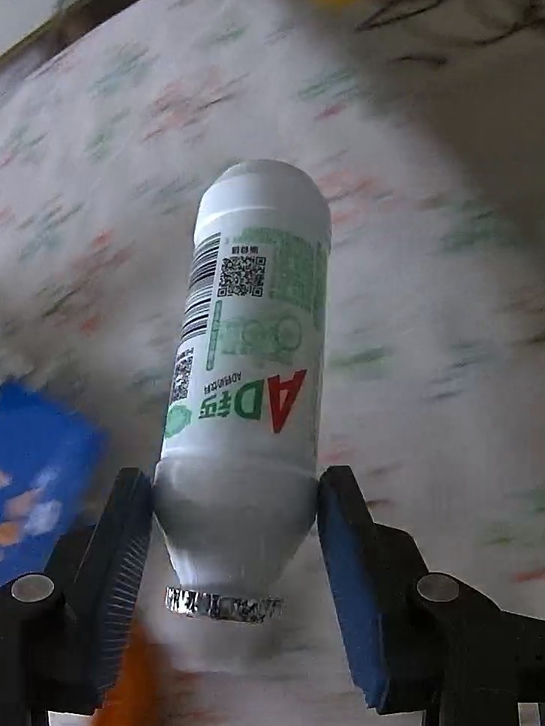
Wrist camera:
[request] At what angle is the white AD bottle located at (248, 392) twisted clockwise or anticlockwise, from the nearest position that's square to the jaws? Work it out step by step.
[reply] Ends: upper (269, 160); lower (223, 622)
Axis, lower to upper (right, down, forward): x=0.08, y=-0.95, z=0.30
Fingers: x=-0.07, y=-0.32, z=0.95
Result: 7 degrees clockwise
